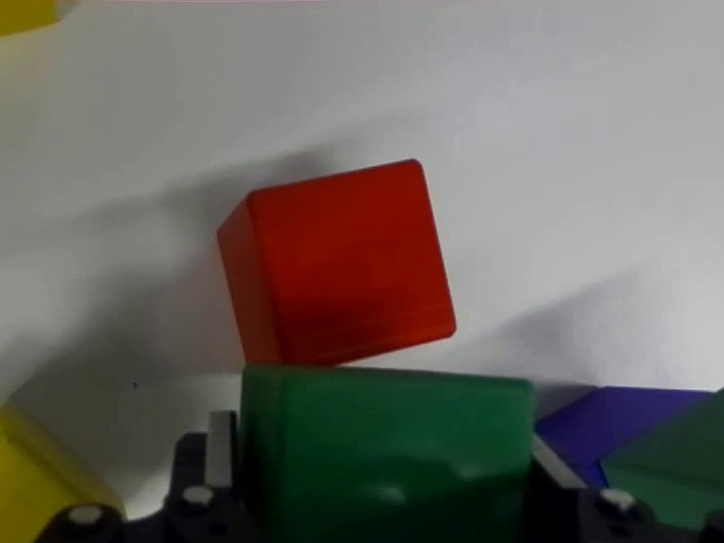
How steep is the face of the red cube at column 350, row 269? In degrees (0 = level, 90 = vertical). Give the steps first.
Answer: Normal (right, down, forward): [0.38, -0.12, -0.92]
Up: [0.37, -0.12, -0.92]
Result: 1°
